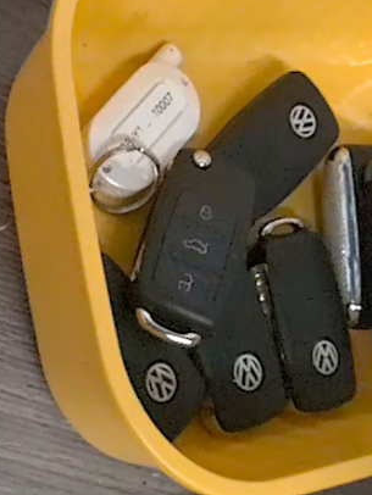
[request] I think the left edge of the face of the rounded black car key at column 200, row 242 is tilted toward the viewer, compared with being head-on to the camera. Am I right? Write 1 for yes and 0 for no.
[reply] 1
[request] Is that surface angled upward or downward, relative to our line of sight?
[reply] up
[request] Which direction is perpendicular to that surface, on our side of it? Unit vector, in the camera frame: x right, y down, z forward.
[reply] x=0.47, y=-0.42, z=-0.78
